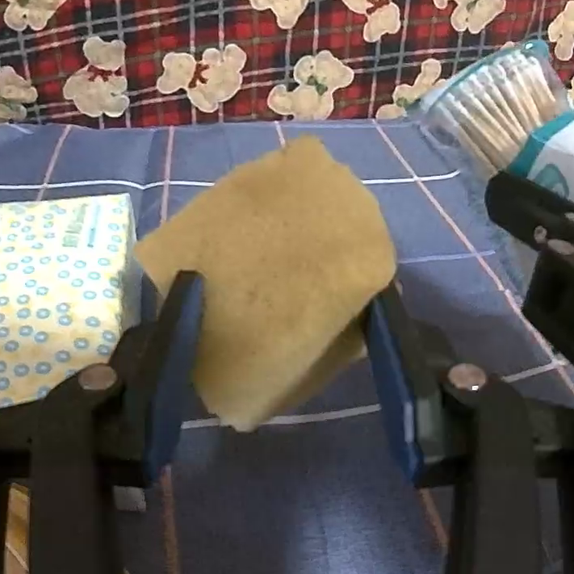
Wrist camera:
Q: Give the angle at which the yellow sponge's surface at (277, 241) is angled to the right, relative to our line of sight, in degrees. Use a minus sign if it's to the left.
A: -16
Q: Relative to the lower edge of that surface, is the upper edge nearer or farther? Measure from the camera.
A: farther
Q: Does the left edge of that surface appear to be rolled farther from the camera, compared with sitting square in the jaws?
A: yep
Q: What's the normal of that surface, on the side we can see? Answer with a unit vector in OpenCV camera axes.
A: [-0.22, -0.44, -0.87]
